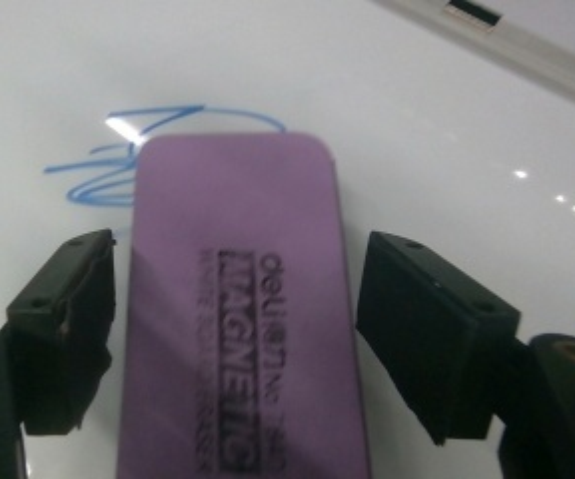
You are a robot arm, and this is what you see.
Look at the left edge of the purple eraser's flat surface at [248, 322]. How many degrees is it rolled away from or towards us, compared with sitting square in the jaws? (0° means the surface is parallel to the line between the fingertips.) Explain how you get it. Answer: Normal (right, down, forward): x=0.17, y=-0.31, z=-0.94
Line between the fingertips: x=0.98, y=0.01, z=0.21
Result: 2° away
